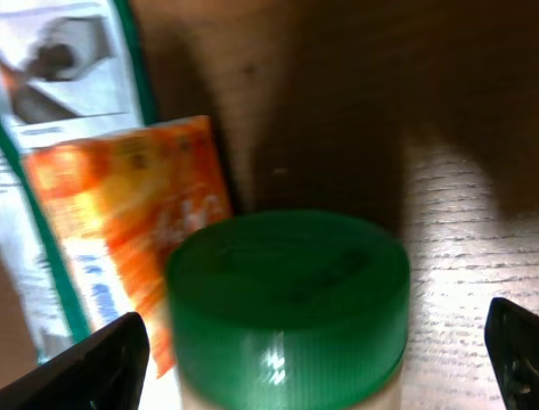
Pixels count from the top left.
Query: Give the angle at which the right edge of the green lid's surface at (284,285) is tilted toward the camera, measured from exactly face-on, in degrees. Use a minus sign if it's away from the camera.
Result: 2
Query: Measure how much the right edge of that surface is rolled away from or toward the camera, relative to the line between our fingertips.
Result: 0°.
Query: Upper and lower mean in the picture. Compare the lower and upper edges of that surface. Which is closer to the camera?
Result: Lower.
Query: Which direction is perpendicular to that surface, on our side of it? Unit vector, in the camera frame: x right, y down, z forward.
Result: (-0.03, -0.90, -0.44)
